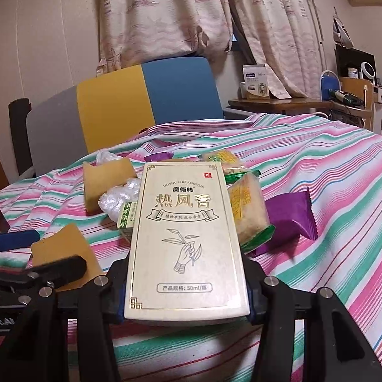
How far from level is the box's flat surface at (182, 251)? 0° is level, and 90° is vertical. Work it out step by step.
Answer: Normal (right, down, forward): (0.03, -0.67, -0.74)
Up: (-0.17, -0.87, -0.46)
Result: 23°.
